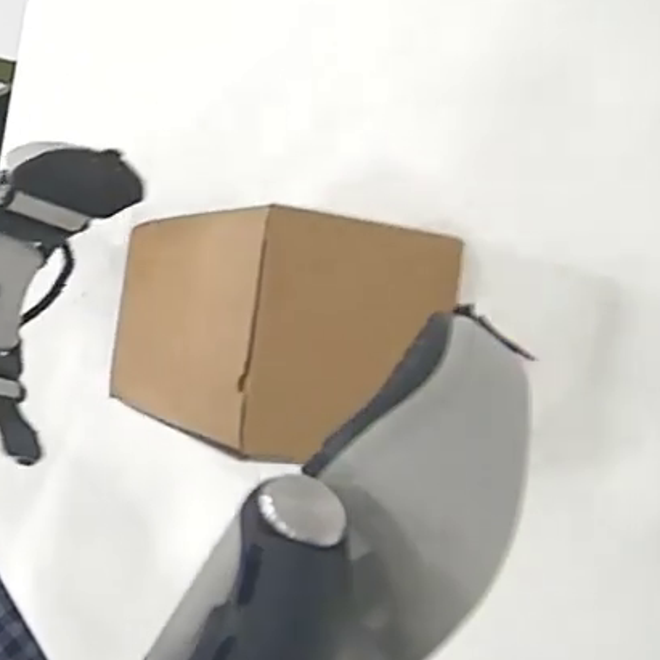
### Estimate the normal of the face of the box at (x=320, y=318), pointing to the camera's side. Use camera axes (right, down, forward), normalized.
[0.50, 0.04, -0.87]

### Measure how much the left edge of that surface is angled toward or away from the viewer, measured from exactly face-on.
29 deg toward

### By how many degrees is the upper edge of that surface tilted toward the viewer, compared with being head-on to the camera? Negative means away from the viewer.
2

